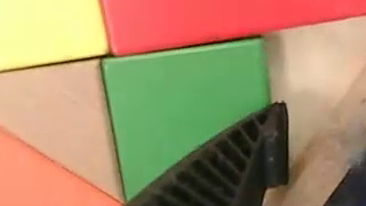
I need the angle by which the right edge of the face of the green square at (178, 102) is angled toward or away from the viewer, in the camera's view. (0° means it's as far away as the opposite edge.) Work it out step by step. Normal (right, down, forward): (-0.06, 0.29, -0.95)
Result: Toward by 4°
